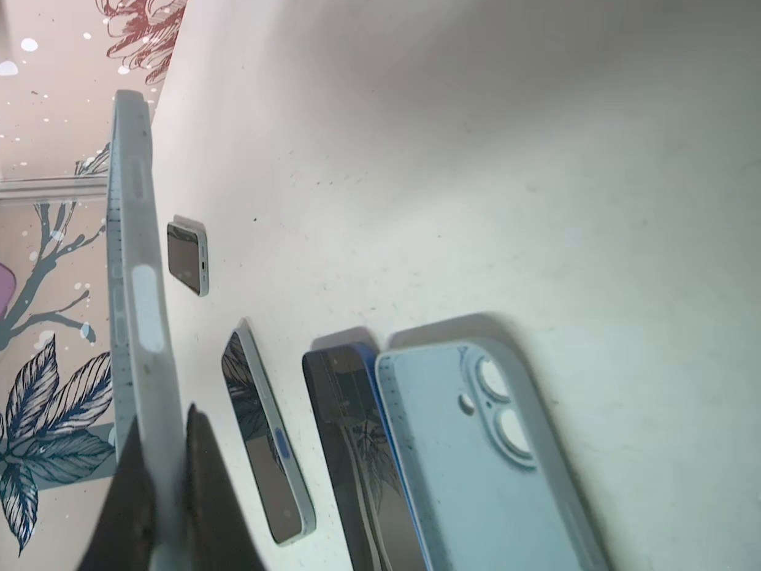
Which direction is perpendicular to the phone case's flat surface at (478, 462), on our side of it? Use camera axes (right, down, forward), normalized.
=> (-0.76, 0.14, -0.64)
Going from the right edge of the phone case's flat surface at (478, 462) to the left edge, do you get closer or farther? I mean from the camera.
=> farther
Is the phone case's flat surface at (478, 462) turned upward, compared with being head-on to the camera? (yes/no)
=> no
